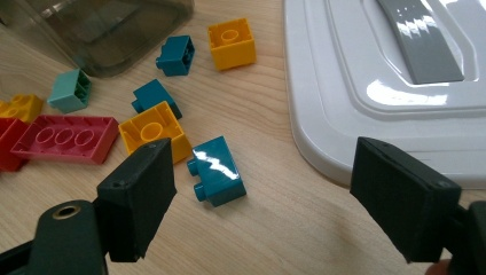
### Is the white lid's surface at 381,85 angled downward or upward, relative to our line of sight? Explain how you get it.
Normal (right, down, forward): [-0.13, -0.57, -0.81]
Result: up

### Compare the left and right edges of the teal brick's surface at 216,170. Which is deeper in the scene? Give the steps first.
Normal (right, down, forward): [-0.16, -0.57, -0.80]
Result: left

